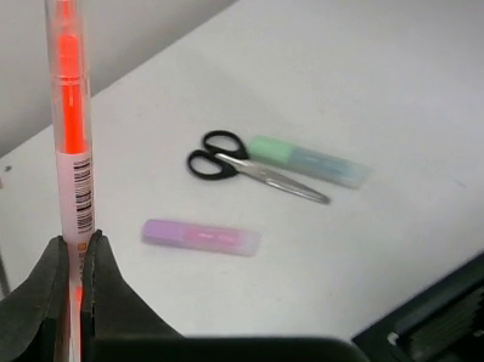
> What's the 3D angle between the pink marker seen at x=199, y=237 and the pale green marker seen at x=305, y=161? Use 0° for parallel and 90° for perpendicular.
16 degrees.
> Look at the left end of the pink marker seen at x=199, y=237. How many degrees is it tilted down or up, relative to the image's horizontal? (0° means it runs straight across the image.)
8 degrees up.
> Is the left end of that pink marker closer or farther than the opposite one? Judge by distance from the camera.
Farther.
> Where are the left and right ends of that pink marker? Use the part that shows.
x=142, y=230 and x=259, y=245
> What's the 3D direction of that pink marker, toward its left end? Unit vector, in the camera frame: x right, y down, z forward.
[-0.97, -0.08, 0.24]
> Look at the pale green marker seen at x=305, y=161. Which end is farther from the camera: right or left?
Left.
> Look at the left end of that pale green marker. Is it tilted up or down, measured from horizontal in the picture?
Up.
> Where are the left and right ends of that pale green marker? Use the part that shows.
x=249, y=144 and x=366, y=179
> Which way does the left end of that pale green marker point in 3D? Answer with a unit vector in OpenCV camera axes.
[-0.88, -0.33, 0.34]
